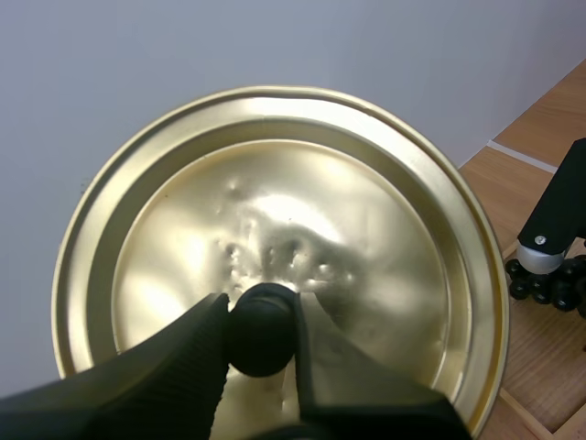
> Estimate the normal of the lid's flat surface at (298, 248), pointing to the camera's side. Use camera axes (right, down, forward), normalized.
[-0.12, -0.01, -0.99]
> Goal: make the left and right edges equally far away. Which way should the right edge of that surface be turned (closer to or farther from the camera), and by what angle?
turn it 6 degrees farther from the camera
